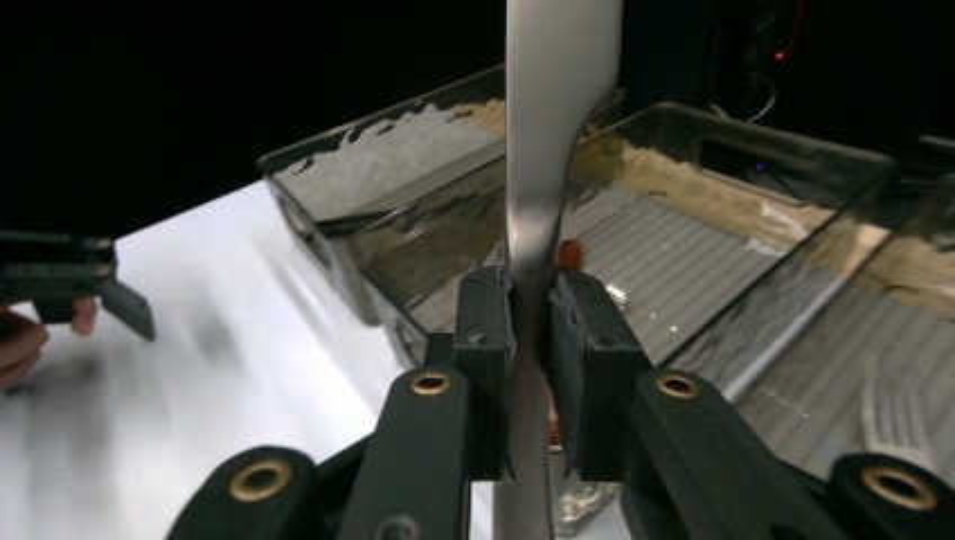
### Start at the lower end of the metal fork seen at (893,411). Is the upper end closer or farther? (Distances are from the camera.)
farther

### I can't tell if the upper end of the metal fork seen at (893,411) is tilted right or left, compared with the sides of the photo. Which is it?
left

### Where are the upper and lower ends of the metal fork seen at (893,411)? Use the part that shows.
(884,356) and (903,469)

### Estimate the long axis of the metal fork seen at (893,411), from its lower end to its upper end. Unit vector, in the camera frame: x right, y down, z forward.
[0.43, -0.63, 0.65]

